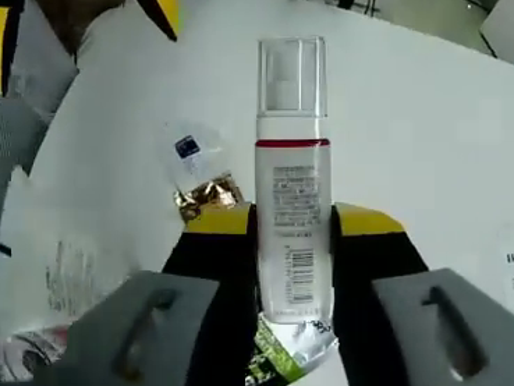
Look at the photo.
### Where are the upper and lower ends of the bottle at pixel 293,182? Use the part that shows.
290,38 and 297,322

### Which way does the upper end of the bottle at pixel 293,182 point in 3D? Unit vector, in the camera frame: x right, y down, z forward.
x=-0.02, y=-0.98, z=-0.18

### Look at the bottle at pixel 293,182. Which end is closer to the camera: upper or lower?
The upper end.

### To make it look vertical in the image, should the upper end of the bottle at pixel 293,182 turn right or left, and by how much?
Turn it right by 1 degree.

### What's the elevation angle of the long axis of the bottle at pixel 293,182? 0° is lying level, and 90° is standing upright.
30 degrees.

